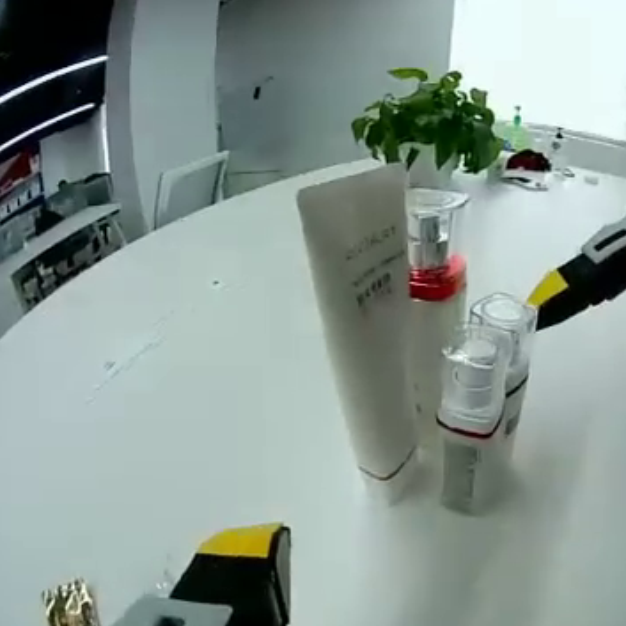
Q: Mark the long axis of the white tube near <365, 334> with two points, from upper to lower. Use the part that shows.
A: <353, 169> and <391, 499>
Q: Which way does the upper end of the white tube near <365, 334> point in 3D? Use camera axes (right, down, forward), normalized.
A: (-0.17, -0.87, -0.46)
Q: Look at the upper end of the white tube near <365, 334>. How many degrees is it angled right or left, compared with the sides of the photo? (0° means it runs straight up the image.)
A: left by 7°
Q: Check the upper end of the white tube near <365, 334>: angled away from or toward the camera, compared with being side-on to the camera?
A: toward
